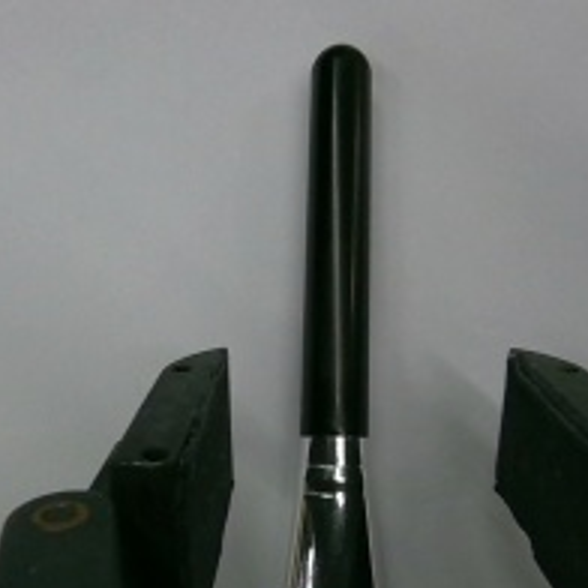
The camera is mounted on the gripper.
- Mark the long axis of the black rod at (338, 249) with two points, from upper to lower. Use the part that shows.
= (343, 46) and (333, 435)
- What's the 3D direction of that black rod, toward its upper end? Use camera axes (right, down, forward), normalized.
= [0.04, -0.96, 0.28]
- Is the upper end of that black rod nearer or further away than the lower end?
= Further away.
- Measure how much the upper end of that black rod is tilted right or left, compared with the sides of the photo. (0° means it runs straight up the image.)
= Right by 1 deg.
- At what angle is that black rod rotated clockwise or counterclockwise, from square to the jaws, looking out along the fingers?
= Clockwise by 2 deg.
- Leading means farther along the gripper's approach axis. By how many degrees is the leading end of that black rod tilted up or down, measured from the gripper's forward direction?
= Up by 61 deg.
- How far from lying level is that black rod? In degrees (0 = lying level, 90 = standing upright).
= 1 deg.
